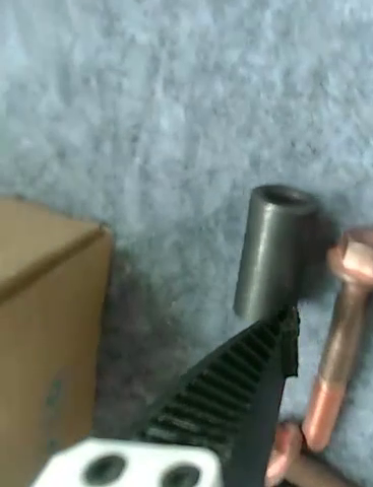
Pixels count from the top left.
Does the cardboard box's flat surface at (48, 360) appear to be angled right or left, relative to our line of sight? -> right
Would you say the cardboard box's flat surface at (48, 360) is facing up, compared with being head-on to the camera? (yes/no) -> no
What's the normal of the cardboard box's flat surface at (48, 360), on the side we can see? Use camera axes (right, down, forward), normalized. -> x=0.94, y=0.24, z=-0.24
